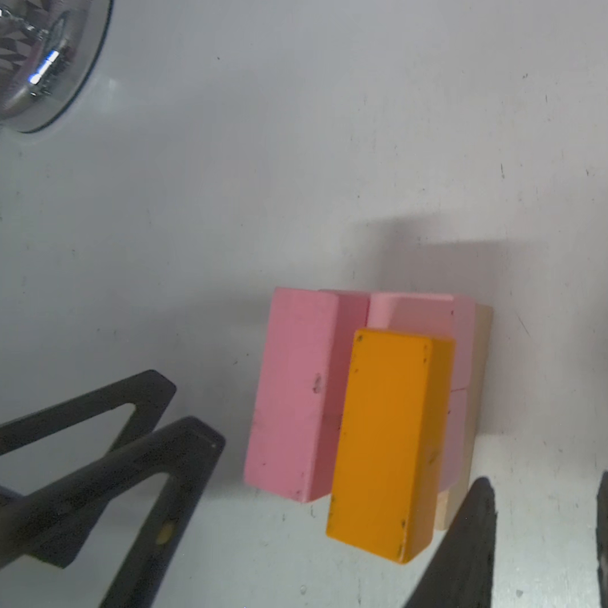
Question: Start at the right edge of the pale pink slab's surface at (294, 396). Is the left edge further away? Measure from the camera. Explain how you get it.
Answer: Normal (right, down, forward): [-0.71, -0.09, -0.69]
Result: yes

